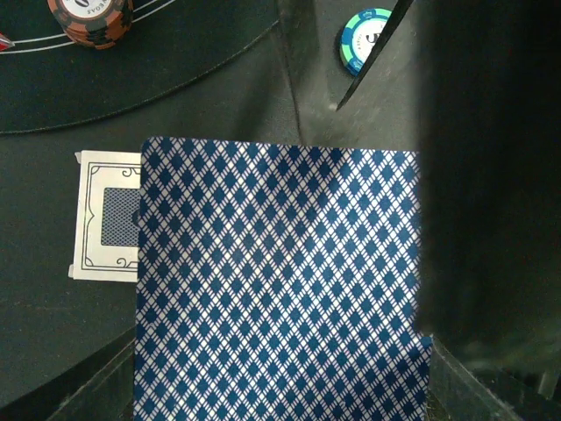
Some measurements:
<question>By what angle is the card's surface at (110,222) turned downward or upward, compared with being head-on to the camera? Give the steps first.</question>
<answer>Normal (right, down, forward): (-0.01, -0.06, -1.00)
Result: upward by 2 degrees</answer>
